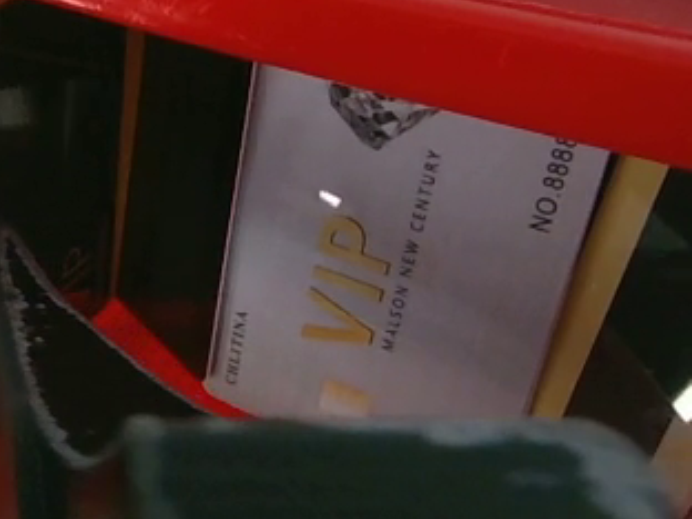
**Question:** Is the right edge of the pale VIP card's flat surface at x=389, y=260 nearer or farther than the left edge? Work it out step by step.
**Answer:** Normal (right, down, forward): x=-0.32, y=0.42, z=-0.85
Result: nearer

